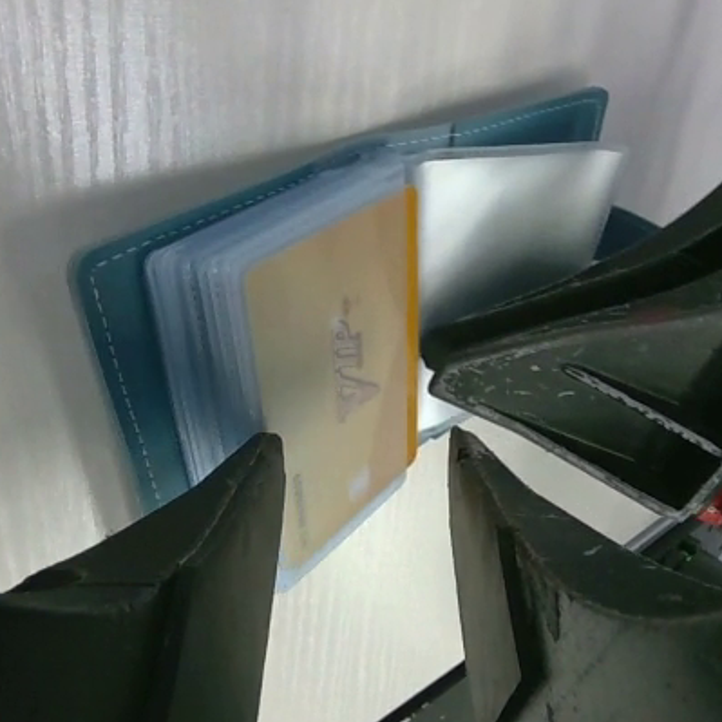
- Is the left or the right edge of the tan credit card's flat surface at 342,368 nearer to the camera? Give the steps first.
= Normal (right, down, forward): x=0.74, y=0.31, z=-0.59
Result: left
